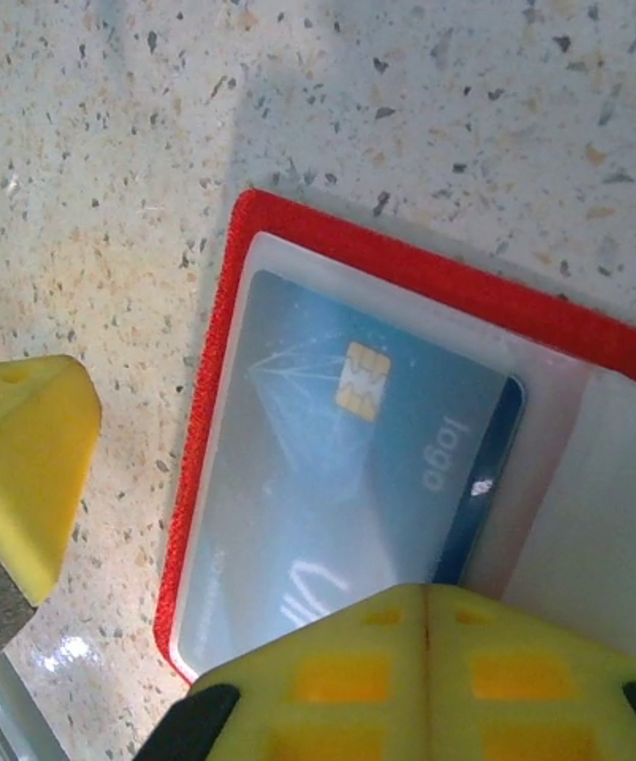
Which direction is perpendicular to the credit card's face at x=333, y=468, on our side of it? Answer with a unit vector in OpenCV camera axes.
(-0.67, 0.07, -0.74)
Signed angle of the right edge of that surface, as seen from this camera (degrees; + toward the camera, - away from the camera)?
41
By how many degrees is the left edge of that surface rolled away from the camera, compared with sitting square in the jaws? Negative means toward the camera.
32
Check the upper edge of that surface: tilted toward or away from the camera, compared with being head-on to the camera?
toward the camera
